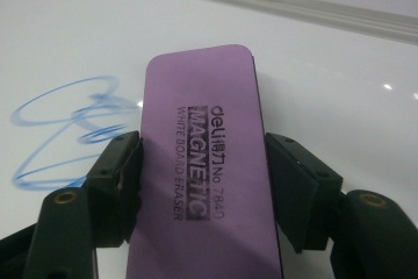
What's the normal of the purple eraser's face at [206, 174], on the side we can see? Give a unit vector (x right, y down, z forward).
(-0.06, -0.36, -0.93)

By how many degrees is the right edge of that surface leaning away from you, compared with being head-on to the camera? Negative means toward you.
-4

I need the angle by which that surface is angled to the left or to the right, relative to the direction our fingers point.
To the left by 14 degrees

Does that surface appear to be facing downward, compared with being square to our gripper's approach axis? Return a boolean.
False

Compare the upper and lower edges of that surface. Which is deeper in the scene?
The upper edge

